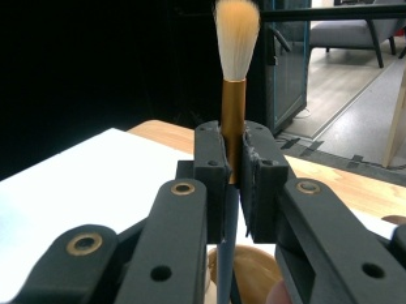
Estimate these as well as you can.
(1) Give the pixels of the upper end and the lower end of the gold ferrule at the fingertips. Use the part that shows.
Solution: [233, 80] and [234, 183]
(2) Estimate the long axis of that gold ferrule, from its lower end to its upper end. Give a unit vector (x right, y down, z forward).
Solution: x=-0.04, y=-0.95, z=-0.32
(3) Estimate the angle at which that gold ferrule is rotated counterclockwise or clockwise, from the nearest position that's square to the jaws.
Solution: 2 deg counterclockwise
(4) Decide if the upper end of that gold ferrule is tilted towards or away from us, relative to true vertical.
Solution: away from us
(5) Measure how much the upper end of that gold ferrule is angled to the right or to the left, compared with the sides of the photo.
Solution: 0 deg
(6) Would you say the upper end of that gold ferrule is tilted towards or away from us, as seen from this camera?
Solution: towards us
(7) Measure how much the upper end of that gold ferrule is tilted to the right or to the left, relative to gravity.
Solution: 3 deg to the right
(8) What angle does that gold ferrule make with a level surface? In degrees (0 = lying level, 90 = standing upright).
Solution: 78 deg
